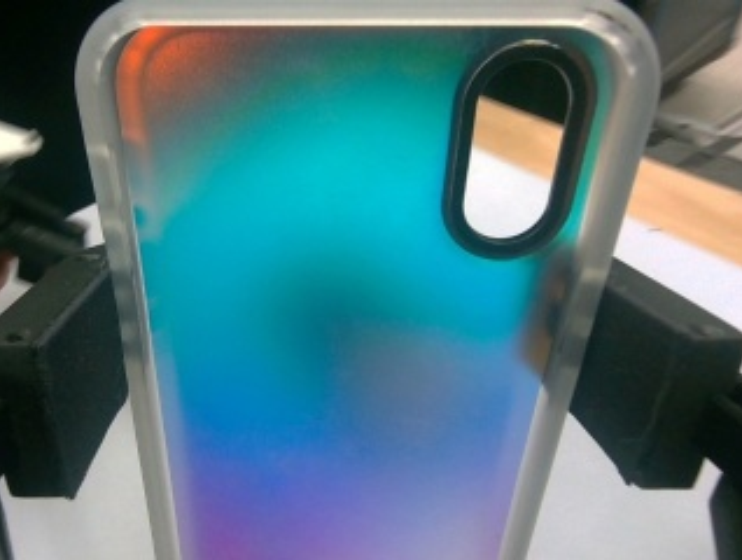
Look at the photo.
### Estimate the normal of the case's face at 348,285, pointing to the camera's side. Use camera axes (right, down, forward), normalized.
[0.12, 0.38, -0.92]

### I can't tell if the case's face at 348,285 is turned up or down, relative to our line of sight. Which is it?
Down

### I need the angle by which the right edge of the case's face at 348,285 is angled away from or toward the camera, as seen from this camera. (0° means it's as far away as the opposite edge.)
5 degrees away

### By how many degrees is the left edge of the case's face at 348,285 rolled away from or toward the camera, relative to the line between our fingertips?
1 degree away

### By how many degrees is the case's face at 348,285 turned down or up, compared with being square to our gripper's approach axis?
4 degrees down

